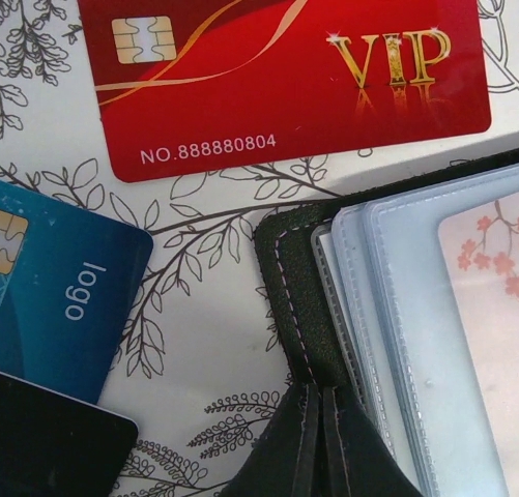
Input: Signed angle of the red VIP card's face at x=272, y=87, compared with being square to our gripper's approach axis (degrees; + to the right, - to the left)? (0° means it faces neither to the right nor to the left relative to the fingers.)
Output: 17
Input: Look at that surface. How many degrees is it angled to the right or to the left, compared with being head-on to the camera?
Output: right by 10°
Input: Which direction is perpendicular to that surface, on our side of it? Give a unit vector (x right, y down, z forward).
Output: (0.14, 0.05, -0.99)
